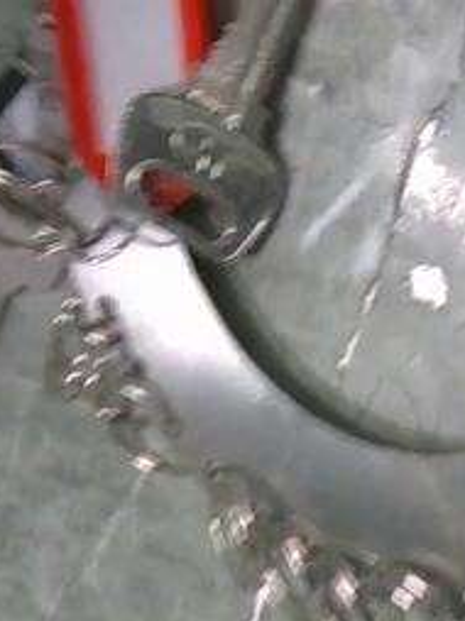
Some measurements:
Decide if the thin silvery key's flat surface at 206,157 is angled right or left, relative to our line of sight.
left
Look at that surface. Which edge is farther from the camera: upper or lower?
lower
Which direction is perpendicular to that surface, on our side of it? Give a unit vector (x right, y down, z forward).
[-0.15, 0.36, -0.92]
